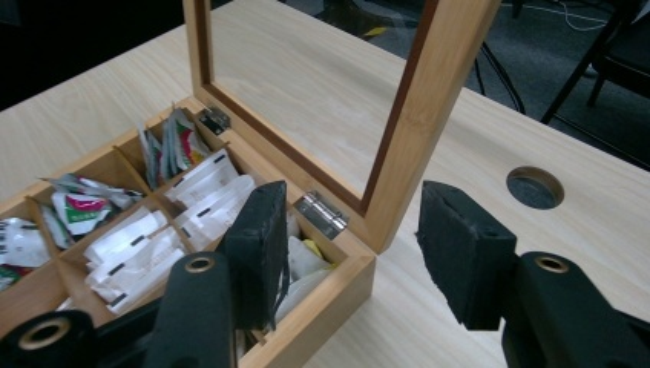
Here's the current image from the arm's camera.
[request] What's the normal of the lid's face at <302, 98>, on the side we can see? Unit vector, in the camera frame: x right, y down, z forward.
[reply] x=-0.68, y=0.28, z=-0.68
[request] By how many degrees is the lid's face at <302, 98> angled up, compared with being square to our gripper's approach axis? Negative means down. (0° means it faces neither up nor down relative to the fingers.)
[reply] -5
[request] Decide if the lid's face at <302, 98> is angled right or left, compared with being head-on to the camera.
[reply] left
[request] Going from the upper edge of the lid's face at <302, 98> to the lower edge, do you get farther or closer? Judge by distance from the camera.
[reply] farther
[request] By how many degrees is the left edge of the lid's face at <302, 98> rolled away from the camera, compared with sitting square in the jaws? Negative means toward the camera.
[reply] 43
